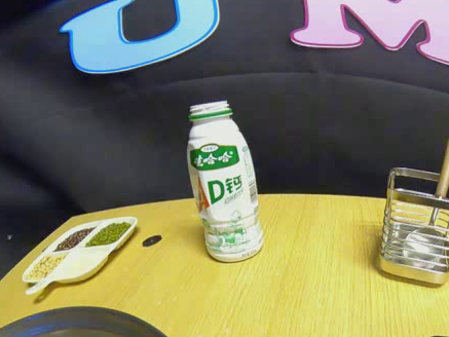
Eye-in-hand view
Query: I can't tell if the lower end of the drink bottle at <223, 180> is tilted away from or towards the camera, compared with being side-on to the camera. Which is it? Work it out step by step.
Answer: Ends: lower <238, 261>; upper <208, 102>
Axis, upper to lower (right, down, forward): (0.16, 0.97, 0.15)
Result: away
